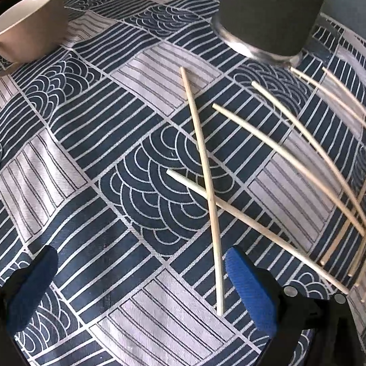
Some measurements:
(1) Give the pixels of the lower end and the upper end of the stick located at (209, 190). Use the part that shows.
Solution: (220, 315) and (181, 66)
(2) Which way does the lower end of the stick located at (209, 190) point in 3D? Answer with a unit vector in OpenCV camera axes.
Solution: x=0.13, y=0.96, z=-0.25
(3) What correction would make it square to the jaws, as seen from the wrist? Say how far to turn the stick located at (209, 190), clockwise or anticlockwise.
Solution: Turn it 6° clockwise
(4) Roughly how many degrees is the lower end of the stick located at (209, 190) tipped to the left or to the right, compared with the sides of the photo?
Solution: 9° right
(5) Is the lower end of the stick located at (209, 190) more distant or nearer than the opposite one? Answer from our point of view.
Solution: Nearer
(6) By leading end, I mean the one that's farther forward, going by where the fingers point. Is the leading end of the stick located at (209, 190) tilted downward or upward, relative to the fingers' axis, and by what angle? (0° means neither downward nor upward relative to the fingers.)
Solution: 61° up
